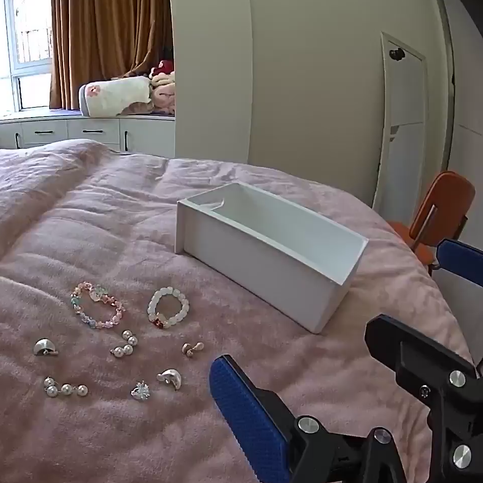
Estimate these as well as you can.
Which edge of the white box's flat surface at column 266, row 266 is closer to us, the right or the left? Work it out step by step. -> Normal (right, down, forward): [-0.58, 0.42, -0.70]
Result: right
